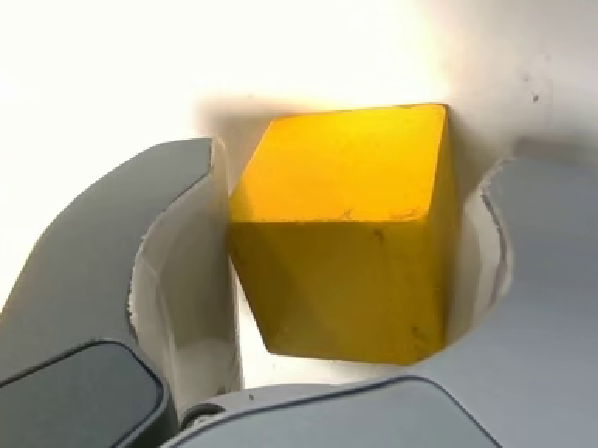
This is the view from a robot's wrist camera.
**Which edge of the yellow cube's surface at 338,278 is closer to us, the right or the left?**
the right edge

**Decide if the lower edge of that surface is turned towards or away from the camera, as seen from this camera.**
away from the camera

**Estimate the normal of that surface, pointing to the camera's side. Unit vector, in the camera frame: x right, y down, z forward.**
x=-0.24, y=0.57, z=-0.79

